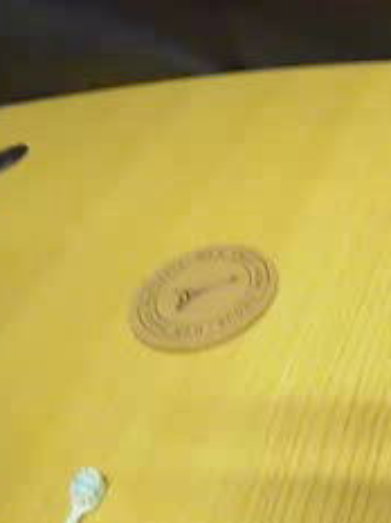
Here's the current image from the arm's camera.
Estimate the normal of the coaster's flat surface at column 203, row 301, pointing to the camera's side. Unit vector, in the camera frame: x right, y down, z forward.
x=-0.30, y=-0.77, z=-0.56

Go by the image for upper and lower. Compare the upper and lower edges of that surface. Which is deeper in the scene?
the upper edge

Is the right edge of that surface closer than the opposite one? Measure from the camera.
yes

